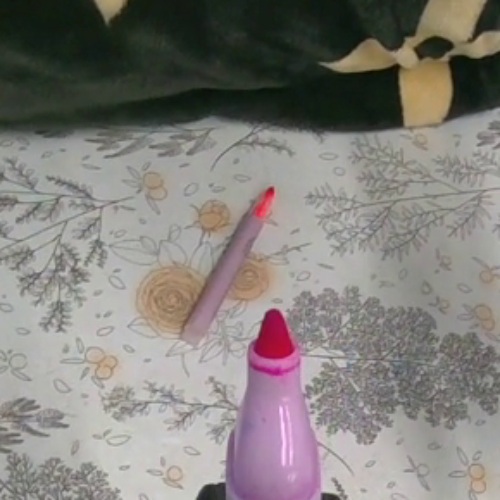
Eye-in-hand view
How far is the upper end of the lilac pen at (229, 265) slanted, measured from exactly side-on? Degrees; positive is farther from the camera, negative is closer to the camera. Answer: 29
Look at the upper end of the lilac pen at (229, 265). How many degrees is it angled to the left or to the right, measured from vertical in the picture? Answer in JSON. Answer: {"direction": "right", "degrees": 29}
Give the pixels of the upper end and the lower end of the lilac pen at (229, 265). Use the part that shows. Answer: (271, 187) and (187, 342)
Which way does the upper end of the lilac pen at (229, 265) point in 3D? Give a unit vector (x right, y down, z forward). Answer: x=0.41, y=-0.75, z=0.51
